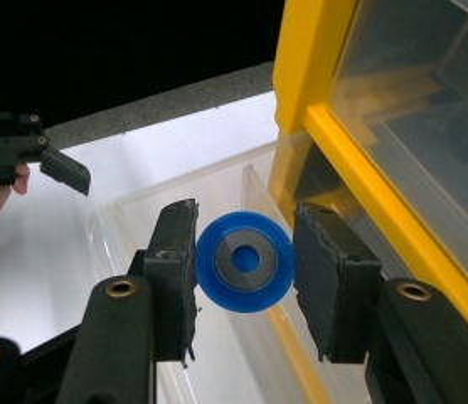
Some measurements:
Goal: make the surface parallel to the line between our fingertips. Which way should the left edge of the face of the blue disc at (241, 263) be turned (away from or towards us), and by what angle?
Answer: turn it 4° towards us
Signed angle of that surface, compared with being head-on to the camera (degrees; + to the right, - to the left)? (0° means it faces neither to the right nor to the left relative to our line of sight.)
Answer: 2
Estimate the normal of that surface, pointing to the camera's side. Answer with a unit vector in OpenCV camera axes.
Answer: x=0.01, y=-0.20, z=-0.98
